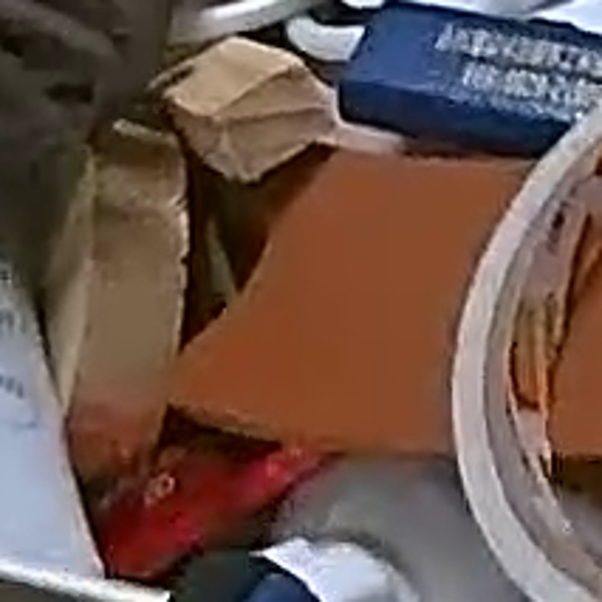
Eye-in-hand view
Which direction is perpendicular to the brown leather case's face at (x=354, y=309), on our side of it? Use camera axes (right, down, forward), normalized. [-0.62, -0.47, -0.63]
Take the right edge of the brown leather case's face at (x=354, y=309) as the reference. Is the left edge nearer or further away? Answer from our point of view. Further away.
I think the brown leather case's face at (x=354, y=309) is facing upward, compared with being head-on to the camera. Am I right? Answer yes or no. Yes.
